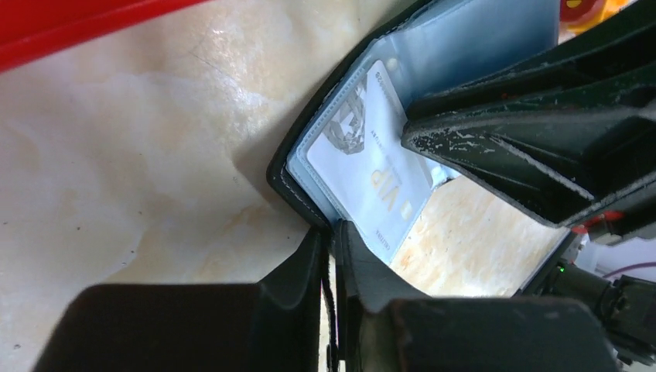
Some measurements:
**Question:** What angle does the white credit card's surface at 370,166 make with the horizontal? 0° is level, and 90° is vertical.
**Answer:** 4 degrees

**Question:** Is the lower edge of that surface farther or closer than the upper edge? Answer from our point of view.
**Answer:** farther

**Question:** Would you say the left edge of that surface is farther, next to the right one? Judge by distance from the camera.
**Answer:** no

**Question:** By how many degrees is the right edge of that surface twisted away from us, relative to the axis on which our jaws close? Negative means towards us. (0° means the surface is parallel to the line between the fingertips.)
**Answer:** 40

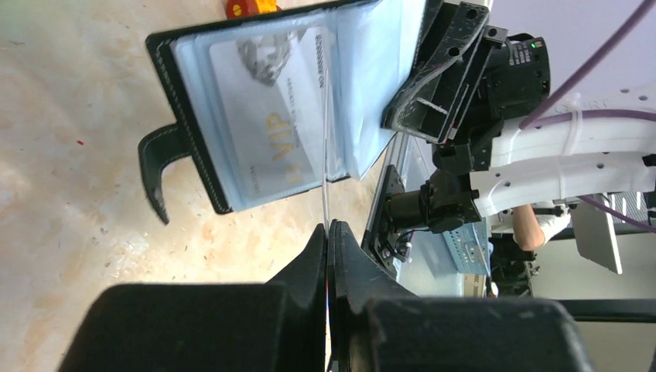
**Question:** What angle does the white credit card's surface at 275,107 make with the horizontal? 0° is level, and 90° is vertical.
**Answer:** 51 degrees

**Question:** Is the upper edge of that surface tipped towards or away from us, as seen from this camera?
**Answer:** towards

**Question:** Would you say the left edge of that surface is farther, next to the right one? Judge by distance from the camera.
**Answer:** no

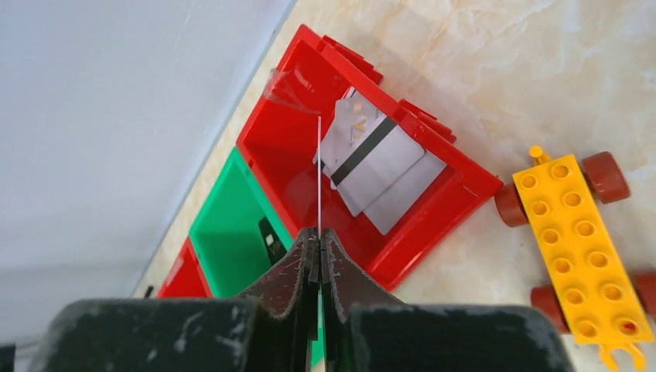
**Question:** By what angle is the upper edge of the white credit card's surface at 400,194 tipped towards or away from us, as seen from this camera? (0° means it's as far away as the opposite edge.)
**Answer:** away by 2 degrees

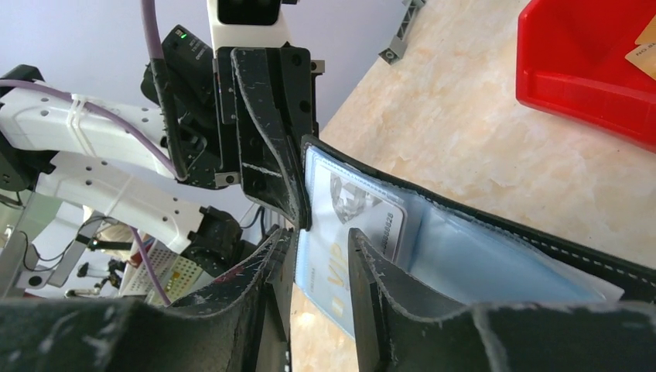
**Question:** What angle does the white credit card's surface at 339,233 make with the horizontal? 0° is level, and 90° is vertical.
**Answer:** 43 degrees

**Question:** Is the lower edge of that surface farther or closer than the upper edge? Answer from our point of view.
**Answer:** farther

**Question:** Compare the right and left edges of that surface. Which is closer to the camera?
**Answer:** right

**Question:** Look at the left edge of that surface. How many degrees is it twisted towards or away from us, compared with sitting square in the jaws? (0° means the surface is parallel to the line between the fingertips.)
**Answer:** away by 46 degrees

